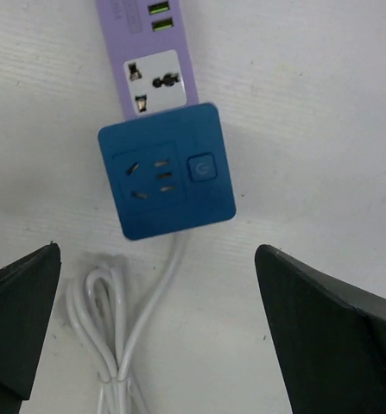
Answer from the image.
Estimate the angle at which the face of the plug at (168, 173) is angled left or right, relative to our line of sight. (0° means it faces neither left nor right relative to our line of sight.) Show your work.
Normal (right, down, forward): (0.07, 0.26, -0.96)
Result: 0°
